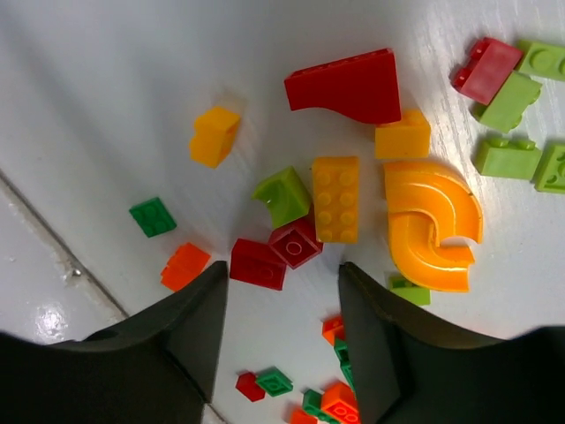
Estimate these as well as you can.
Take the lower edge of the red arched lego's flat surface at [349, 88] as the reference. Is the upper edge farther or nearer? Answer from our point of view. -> Nearer
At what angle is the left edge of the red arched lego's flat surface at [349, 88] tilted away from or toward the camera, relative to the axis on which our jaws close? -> 11 degrees away from the camera
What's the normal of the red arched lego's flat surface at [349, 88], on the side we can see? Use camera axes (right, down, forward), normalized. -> x=-0.19, y=0.48, z=-0.86
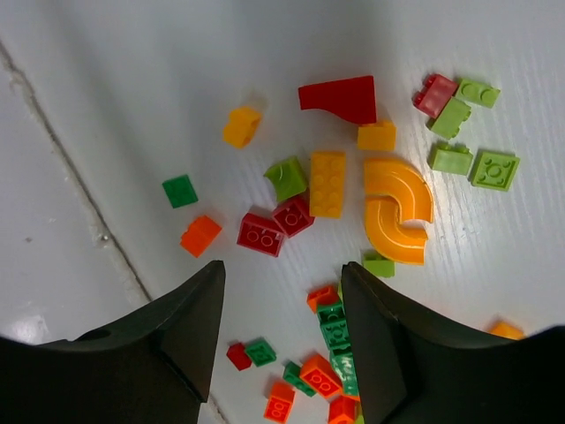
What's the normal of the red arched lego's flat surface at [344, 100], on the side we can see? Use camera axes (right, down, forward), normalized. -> x=-0.20, y=0.37, z=-0.91
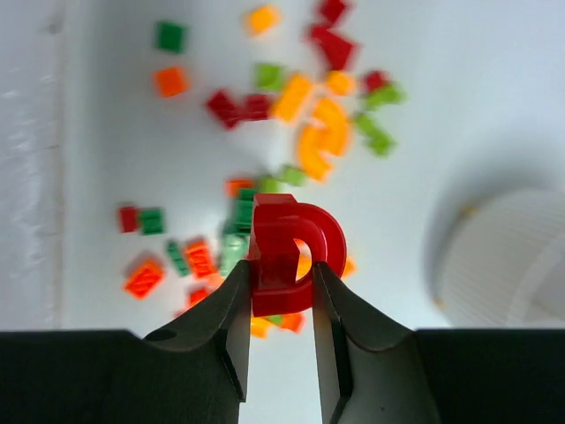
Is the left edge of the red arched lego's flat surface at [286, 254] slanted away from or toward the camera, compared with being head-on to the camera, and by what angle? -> 13 degrees toward the camera
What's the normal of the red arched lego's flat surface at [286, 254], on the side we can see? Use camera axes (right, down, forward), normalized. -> x=0.21, y=0.09, z=-0.97
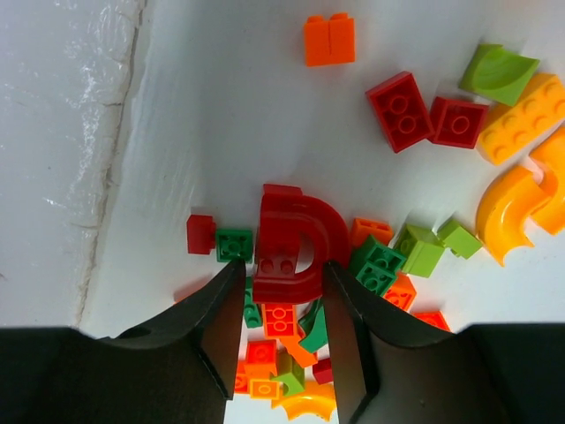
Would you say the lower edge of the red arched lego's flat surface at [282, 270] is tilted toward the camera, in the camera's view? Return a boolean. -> False
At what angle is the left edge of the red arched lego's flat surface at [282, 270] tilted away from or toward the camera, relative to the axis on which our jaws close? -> 12 degrees toward the camera
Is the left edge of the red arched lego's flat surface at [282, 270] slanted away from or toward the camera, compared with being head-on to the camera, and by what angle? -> 13 degrees toward the camera
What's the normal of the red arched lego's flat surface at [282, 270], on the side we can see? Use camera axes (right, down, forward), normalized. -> x=0.21, y=0.20, z=-0.96
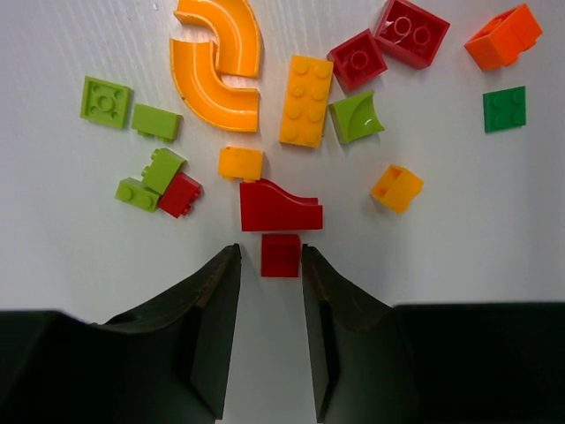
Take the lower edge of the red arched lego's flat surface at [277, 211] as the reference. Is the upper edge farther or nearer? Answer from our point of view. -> Nearer
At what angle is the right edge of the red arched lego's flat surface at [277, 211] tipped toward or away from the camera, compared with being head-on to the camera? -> 1 degree away from the camera
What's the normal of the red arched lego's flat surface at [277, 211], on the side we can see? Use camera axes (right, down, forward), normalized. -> x=0.03, y=0.26, z=-0.97
